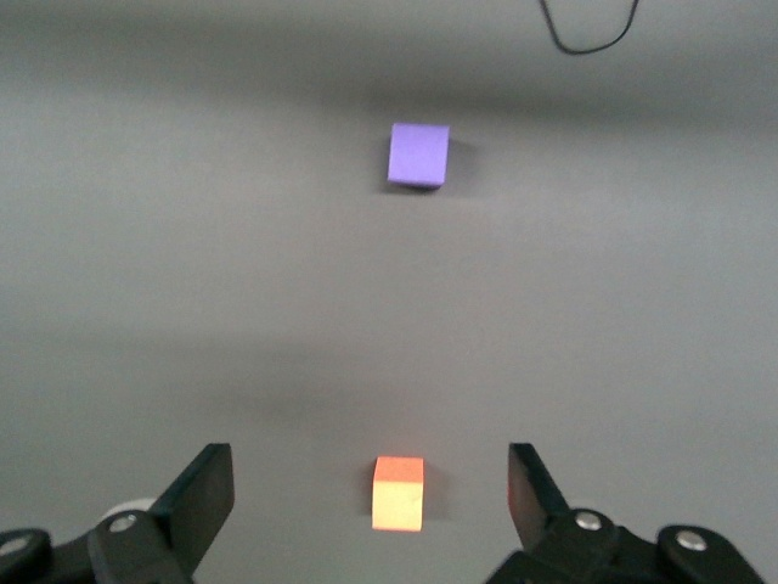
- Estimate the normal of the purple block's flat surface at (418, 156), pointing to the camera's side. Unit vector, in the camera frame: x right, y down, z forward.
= [-0.09, 0.13, -0.99]
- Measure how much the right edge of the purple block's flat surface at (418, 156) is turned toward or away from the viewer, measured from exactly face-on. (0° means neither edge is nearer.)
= Toward by 2°
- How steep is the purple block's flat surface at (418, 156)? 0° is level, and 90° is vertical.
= 2°
